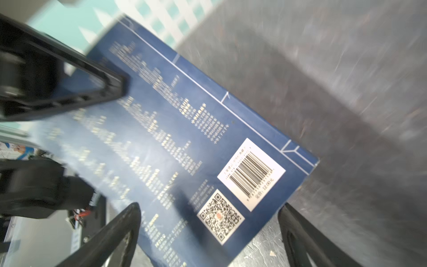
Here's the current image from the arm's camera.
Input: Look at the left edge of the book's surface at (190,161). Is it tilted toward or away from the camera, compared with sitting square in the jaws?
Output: Away
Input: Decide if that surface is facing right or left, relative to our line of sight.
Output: Left
